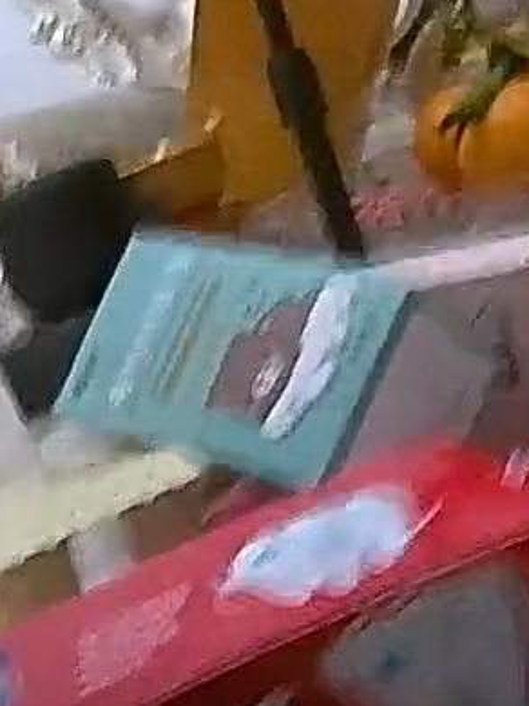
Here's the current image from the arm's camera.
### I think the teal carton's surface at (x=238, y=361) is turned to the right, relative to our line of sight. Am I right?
No.

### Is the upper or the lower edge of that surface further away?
The upper edge.

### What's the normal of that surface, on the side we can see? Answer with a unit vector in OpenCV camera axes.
x=-0.60, y=-0.35, z=-0.72

